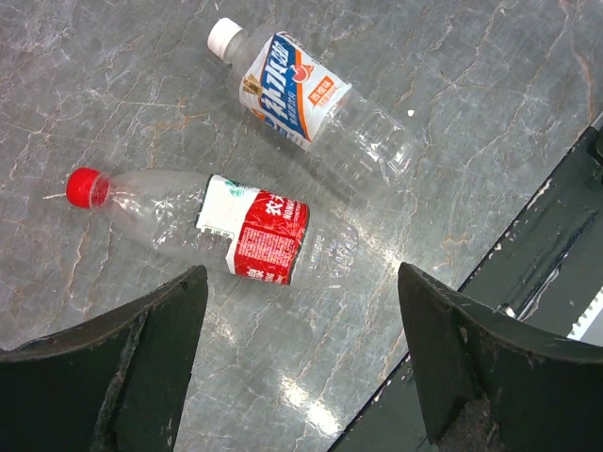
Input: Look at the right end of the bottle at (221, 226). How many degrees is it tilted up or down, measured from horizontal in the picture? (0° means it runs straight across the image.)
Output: down by 17 degrees
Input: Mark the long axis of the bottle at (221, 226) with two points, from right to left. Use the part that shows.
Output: (352, 266) and (68, 179)
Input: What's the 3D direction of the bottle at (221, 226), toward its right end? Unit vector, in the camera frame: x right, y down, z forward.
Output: (0.96, 0.29, 0.00)
